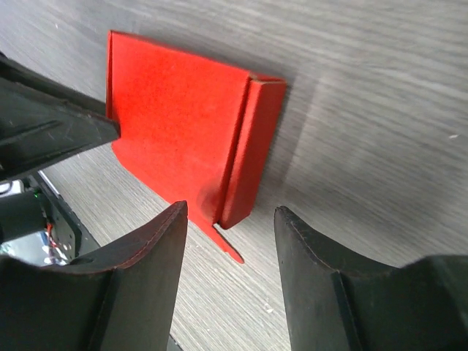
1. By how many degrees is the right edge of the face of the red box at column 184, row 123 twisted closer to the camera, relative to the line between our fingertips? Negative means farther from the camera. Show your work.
Normal (right, down, forward): x=-0.66, y=0.19, z=-0.73
Line between the fingertips: x=1.00, y=0.01, z=0.00
Result: 41
